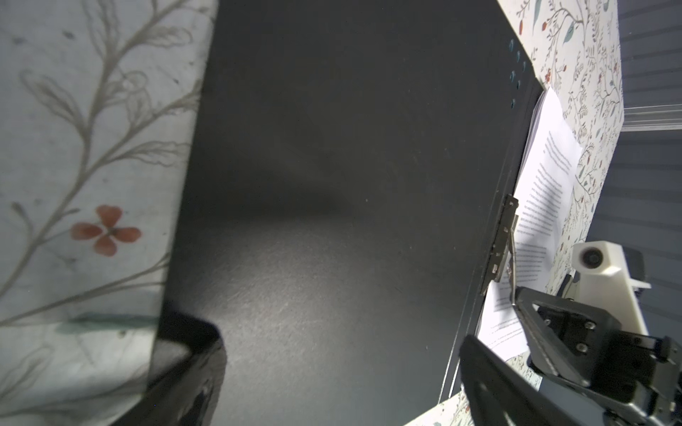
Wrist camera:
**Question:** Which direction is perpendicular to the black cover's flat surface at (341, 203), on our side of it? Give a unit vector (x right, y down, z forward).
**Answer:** [0.57, 0.20, -0.80]

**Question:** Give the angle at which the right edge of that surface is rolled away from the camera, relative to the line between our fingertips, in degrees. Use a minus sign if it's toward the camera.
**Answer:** 34

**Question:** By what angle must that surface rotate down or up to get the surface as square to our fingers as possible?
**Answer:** turn it 13 degrees down

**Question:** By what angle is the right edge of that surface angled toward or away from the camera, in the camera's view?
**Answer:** 35 degrees away

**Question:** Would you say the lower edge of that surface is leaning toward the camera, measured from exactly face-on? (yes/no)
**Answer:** no

